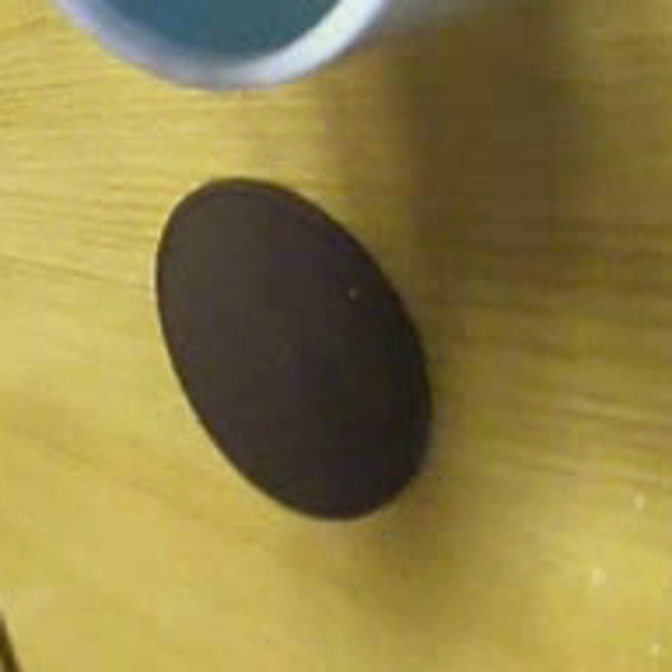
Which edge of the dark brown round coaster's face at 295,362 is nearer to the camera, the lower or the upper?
The upper edge
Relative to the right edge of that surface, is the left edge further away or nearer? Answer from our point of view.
Further away
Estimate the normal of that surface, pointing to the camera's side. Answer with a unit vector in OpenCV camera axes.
[-0.64, 0.47, -0.61]
